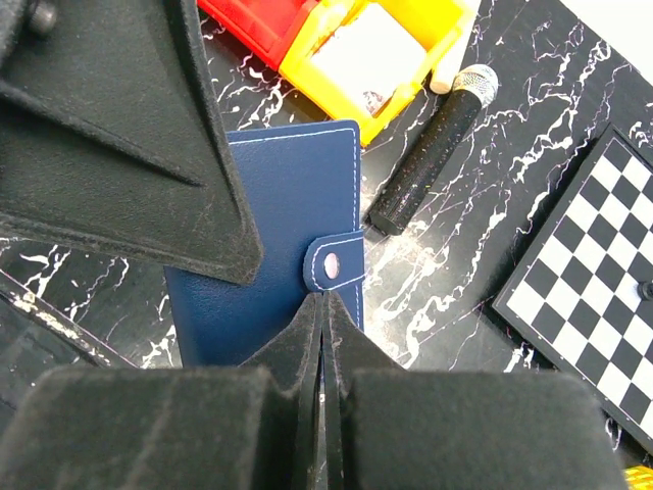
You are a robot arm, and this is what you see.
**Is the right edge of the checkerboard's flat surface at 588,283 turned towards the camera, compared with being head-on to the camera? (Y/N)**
N

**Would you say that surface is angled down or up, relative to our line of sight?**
Up.

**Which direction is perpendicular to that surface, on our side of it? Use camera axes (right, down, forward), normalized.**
(0.24, -0.17, -0.96)

